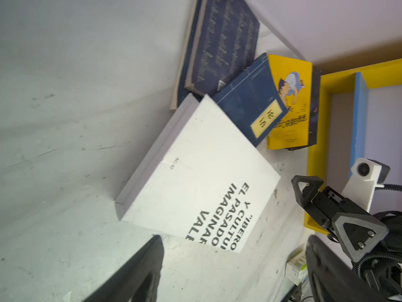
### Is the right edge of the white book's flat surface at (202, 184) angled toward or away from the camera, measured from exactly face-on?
away

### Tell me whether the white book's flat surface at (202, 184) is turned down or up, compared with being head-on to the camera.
down

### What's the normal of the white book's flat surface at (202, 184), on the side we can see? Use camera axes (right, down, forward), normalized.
x=0.47, y=0.25, z=-0.85

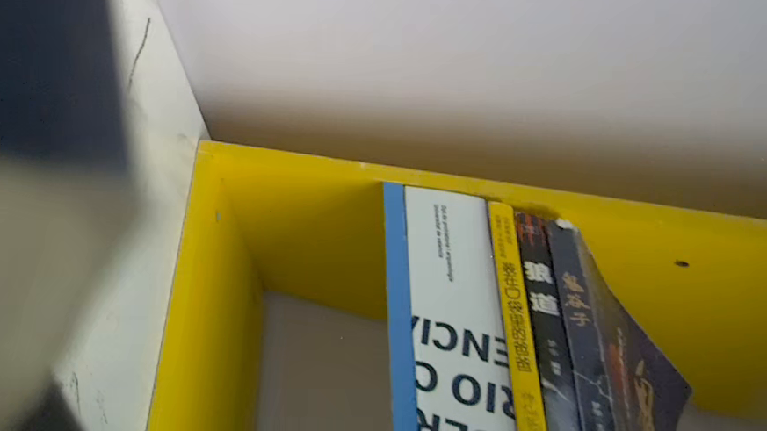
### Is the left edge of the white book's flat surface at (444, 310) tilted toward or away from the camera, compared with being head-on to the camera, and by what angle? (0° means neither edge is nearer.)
away by 1°

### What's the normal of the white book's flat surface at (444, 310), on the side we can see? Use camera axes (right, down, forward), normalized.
x=-0.06, y=-0.53, z=-0.85

